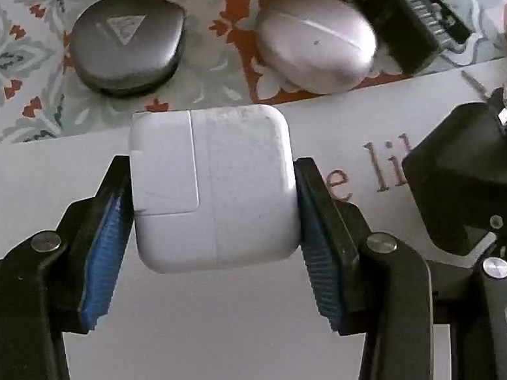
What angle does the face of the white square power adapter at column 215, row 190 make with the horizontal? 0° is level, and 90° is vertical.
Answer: 12 degrees
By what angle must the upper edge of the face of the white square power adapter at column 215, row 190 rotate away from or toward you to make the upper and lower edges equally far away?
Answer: turn it toward me by 1 degree
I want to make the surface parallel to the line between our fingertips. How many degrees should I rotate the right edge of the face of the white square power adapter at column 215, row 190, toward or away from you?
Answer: turn it toward me by 3 degrees
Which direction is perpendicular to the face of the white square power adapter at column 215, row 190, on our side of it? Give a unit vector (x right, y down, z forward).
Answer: x=0.17, y=-0.02, z=-0.99
